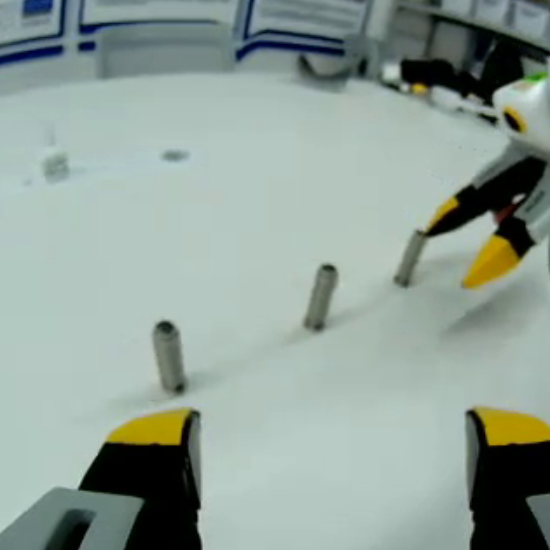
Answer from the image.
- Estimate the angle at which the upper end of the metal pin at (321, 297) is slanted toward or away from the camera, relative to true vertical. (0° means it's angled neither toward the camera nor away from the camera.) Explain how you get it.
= Ends: upper (330, 264); lower (312, 330)
Axis, lower to upper (right, down, forward): [0.12, -0.75, -0.64]
Up: [0.12, -0.75, -0.65]
Result: 0°
